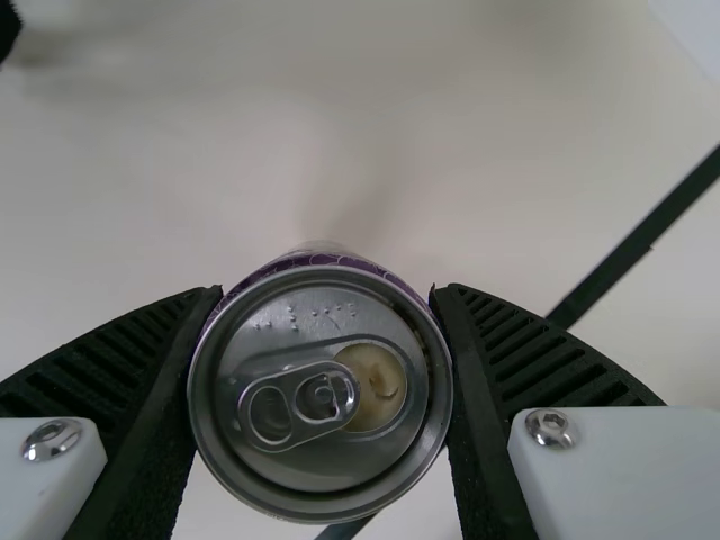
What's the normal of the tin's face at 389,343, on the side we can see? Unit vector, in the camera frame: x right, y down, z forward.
(0.04, -0.04, -1.00)
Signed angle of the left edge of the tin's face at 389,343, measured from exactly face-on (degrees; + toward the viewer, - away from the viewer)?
6
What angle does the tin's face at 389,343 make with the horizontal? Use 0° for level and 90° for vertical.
3 degrees.
